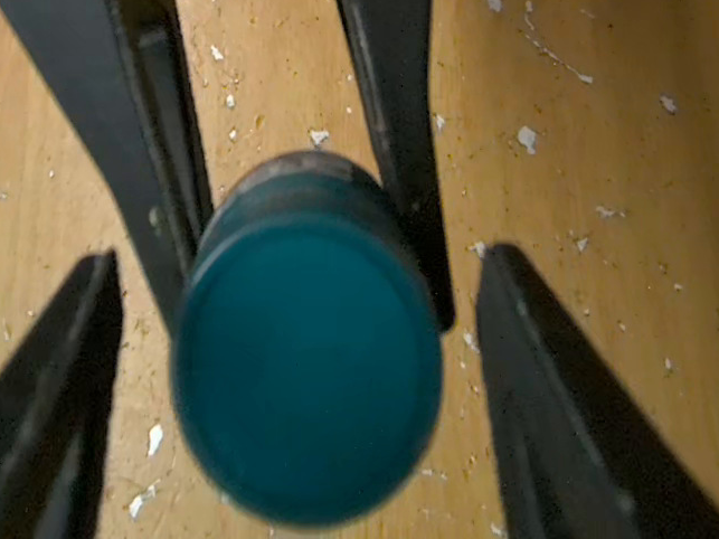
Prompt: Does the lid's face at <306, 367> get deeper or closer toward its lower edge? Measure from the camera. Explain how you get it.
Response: Normal (right, down, forward): x=-0.01, y=0.35, z=-0.94
Result: Deeper.

